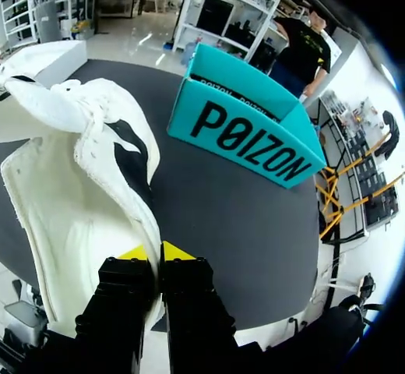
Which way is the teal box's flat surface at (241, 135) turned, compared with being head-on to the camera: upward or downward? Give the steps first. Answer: Normal (right, down, forward): x=-0.17, y=0.87, z=-0.47
Result: Down.
